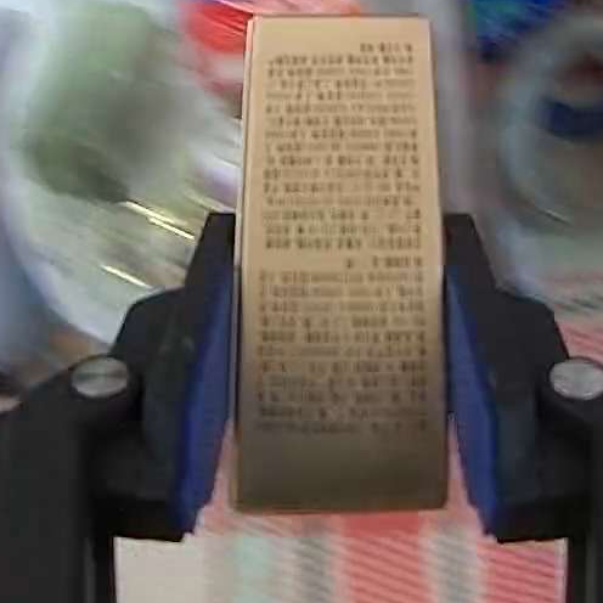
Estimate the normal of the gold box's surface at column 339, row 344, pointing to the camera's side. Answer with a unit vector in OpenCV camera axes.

[-0.06, -0.01, -1.00]

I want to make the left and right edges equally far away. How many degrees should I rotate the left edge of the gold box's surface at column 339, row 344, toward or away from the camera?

turn it 1° toward the camera

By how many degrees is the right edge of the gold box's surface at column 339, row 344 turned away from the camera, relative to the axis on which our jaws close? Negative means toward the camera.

-1

